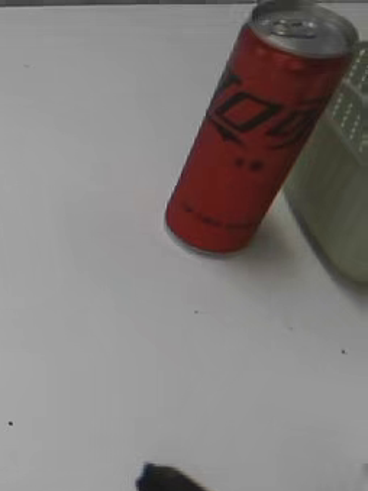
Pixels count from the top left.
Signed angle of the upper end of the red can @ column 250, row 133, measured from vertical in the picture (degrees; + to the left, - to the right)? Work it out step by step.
Ends: upper column 311, row 0; lower column 196, row 251
Result: -25
